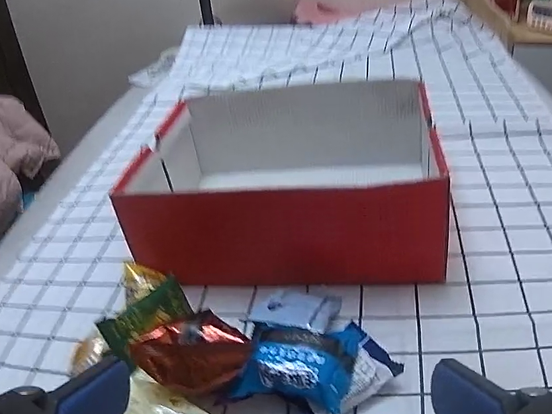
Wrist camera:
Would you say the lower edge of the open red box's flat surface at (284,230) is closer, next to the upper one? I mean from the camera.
no
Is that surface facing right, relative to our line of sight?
no
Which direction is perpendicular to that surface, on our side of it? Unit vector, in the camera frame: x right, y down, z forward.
(-0.15, 0.63, -0.76)
